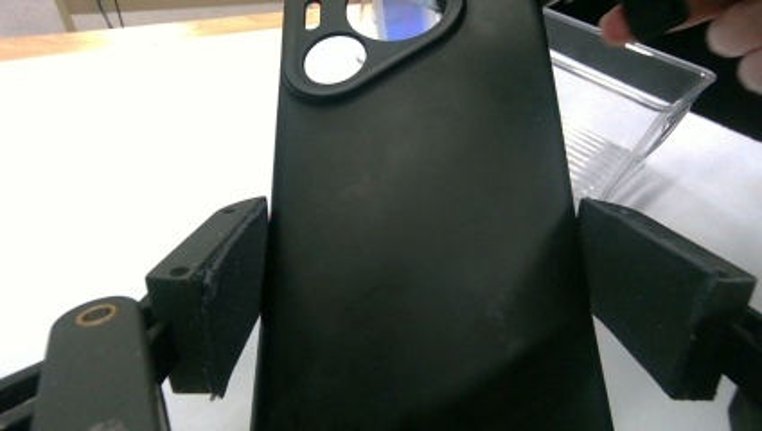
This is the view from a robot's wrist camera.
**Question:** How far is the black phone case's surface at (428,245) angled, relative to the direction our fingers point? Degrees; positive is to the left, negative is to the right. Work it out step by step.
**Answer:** Normal (right, down, forward): [-0.05, -0.32, -0.95]
Fingers: [0.00, -0.30, 0.95]
Result: 4

